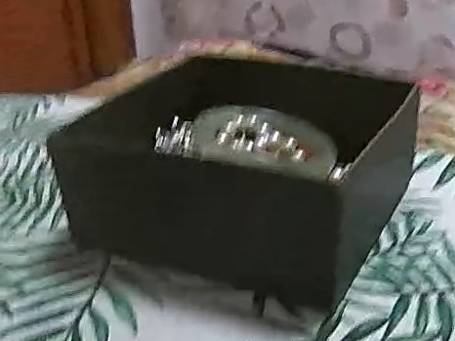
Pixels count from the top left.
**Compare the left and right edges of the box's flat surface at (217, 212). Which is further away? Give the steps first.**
Normal (right, down, forward): [-0.46, 0.43, -0.77]
Result: left

